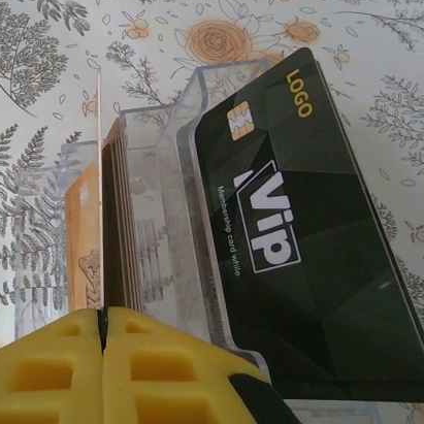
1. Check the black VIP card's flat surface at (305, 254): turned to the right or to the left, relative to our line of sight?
To the left.
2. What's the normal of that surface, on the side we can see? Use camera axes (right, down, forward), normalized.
(-0.65, -0.13, -0.74)
